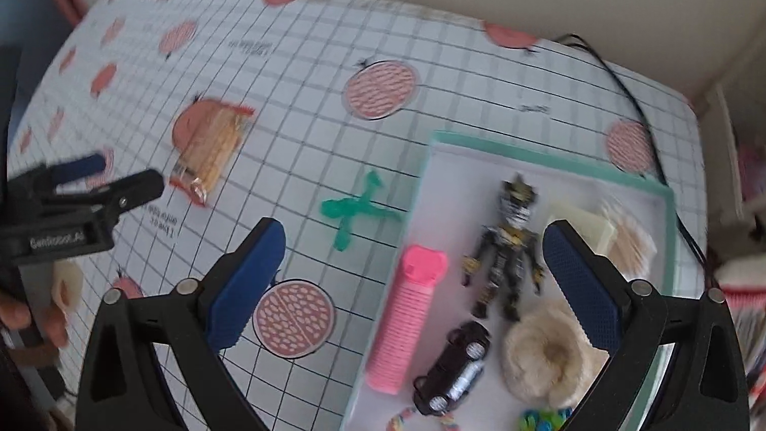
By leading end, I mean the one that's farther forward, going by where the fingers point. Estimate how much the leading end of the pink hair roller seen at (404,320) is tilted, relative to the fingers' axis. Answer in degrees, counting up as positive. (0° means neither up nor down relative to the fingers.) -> 50
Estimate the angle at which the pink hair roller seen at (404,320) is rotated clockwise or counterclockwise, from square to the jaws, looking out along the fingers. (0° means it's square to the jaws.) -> clockwise by 22 deg
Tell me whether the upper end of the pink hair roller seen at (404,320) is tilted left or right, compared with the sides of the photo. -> right
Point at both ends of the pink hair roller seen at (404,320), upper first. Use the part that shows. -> (427,247) and (378,391)
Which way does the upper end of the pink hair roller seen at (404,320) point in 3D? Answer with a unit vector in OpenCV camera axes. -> x=0.32, y=-0.94, z=0.13
